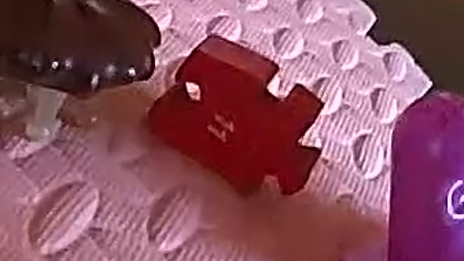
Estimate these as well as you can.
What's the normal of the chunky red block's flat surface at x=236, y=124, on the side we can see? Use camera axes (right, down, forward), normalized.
(-0.27, 0.36, -0.89)
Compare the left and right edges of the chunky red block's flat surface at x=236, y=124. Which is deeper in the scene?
left
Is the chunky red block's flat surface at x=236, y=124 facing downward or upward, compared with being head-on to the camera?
down
